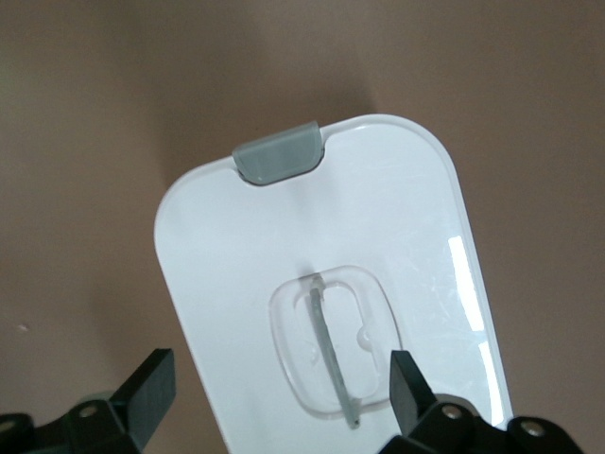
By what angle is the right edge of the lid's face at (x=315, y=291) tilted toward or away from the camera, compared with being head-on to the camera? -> Toward by 2 degrees
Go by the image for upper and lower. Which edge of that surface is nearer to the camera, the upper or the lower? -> Upper
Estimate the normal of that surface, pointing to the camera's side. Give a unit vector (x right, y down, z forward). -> x=-0.07, y=0.17, z=-0.98
